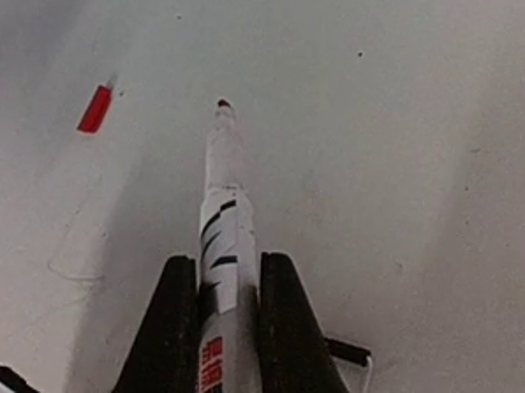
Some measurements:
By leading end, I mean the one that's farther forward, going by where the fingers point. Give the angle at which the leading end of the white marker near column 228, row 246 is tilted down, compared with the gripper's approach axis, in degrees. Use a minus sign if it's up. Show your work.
Ends: upper column 226, row 101; lower column 230, row 392
Axis, lower to upper (right, down, forward): x=-0.06, y=-0.64, z=0.77
Fingers: x=-0.04, y=-0.74, z=0.67
Result: 8
